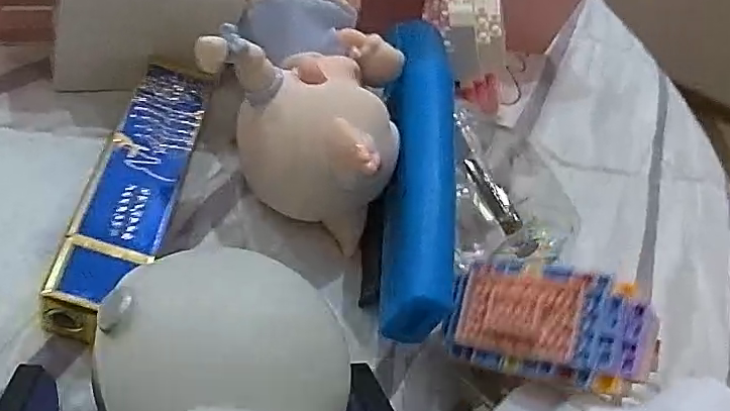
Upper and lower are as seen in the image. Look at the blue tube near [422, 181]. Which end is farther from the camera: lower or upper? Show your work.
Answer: Ends: lower [408, 342]; upper [425, 20]
Axis, upper to lower (right, down, forward): (-0.11, 0.79, -0.60)
Result: Upper
